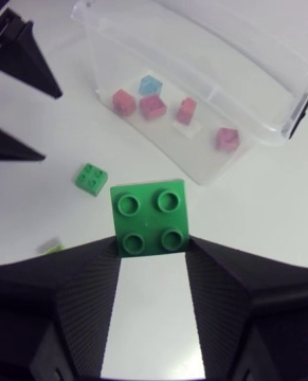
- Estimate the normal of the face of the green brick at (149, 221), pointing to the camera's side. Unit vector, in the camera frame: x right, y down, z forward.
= [0.00, -0.05, -1.00]
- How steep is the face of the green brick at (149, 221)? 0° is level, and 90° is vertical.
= 21°.
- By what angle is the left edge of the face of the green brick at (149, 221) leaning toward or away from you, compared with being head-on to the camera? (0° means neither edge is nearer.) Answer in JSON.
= {"direction": "away", "degrees": 1}
